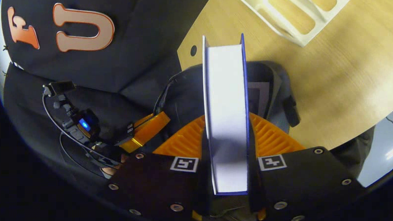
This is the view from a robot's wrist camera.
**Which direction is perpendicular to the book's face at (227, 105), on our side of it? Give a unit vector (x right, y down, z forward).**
x=-0.21, y=0.13, z=-0.97

